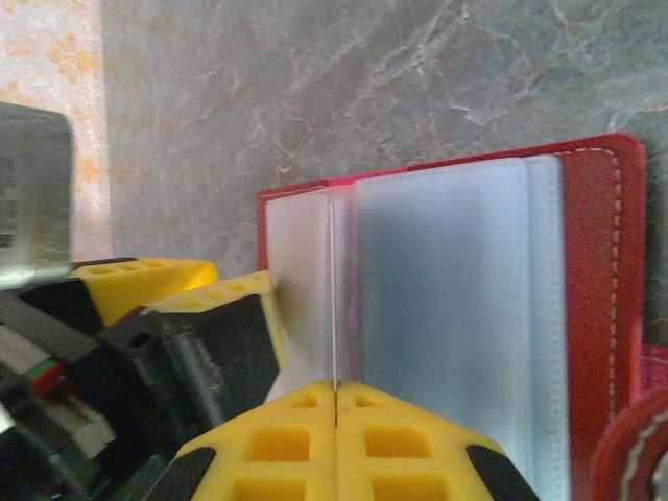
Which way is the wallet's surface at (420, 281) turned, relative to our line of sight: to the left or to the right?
To the left

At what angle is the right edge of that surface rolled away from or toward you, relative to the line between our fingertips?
Toward me by 50°

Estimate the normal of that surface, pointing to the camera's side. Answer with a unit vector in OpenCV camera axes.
(-0.77, 0.06, -0.64)

